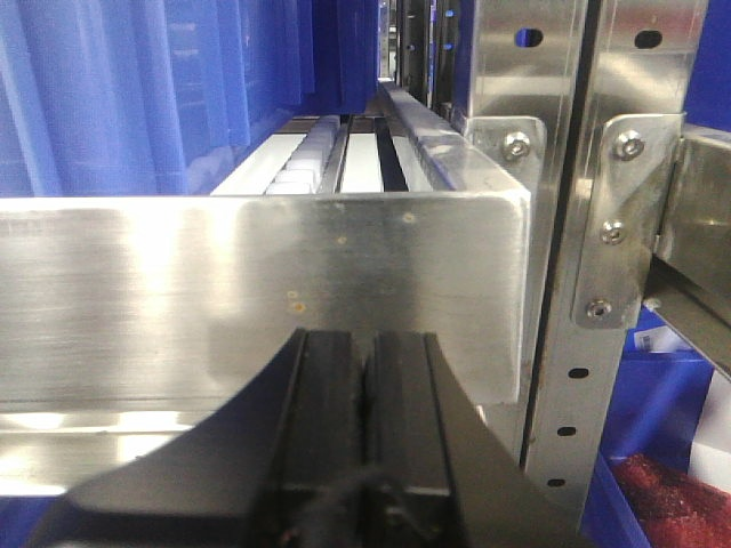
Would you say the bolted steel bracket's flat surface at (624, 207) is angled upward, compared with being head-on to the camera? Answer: nope
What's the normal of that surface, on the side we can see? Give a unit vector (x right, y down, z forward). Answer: x=-0.02, y=0.52, z=-0.85
